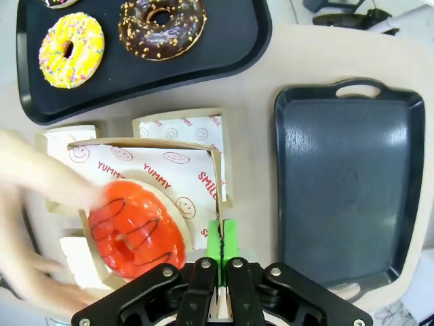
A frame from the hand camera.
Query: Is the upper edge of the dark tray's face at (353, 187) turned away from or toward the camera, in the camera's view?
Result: Toward.
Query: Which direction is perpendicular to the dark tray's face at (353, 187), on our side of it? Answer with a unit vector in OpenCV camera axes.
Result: [-0.02, 0.20, -0.98]
